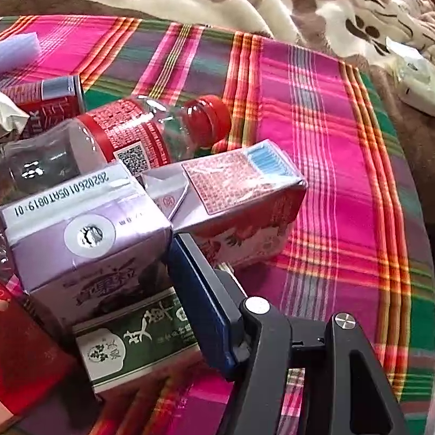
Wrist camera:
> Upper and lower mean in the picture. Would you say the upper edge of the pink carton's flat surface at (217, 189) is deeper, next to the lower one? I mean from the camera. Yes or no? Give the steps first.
Normal (right, down, forward): (0.19, -0.57, -0.80)
Result: yes
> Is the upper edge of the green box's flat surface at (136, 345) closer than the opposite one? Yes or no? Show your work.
Normal (right, down, forward): (0.17, -0.55, -0.82)
Result: no
